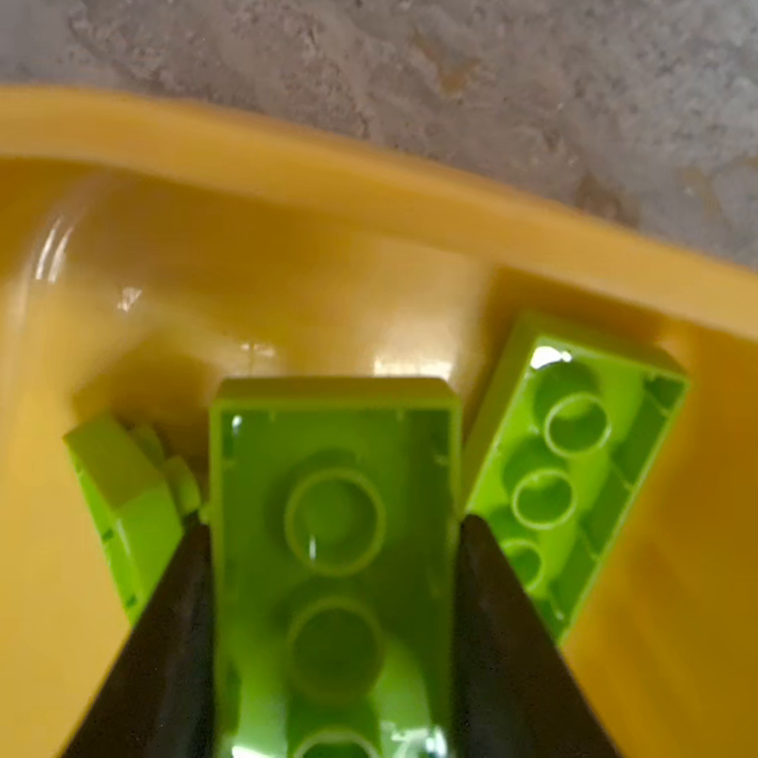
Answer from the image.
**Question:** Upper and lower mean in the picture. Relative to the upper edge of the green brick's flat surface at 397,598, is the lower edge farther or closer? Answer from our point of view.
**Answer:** farther

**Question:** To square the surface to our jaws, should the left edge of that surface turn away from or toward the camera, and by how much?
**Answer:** turn it 2° away from the camera

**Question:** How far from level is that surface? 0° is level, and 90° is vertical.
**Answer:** 19°

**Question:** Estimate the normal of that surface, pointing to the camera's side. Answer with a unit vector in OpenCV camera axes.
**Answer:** x=0.11, y=0.21, z=-0.97

